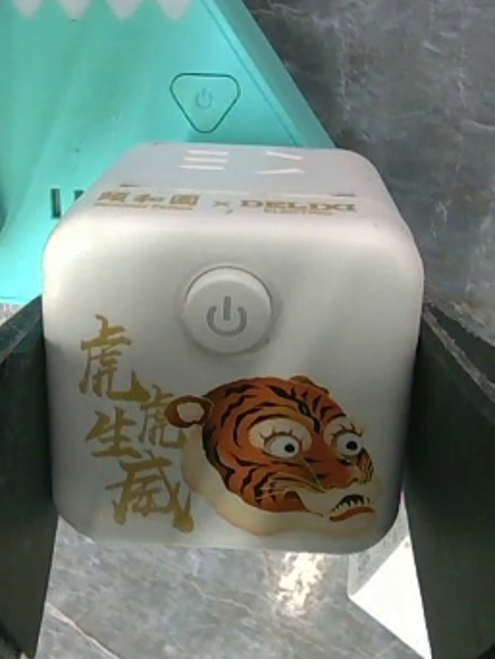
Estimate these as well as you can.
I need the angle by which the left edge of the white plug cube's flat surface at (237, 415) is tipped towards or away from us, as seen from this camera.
3° away.
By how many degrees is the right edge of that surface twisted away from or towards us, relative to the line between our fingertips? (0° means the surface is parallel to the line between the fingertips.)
3° towards.
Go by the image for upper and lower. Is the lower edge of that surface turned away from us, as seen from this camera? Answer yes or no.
Yes.
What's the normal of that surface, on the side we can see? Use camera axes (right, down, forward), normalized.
x=-0.04, y=0.35, z=-0.94
